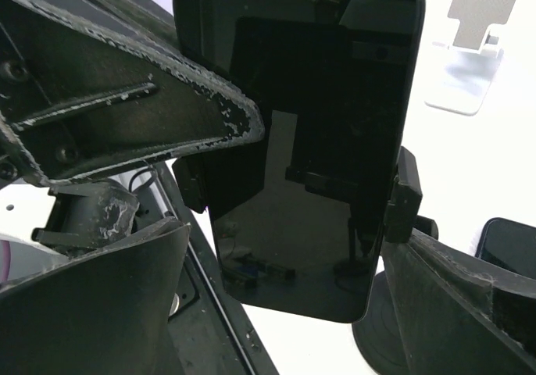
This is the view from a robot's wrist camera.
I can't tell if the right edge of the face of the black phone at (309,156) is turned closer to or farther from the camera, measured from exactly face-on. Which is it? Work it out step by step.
Normal (right, down, forward): (-0.27, 0.51, -0.81)
Result: Closer to the camera
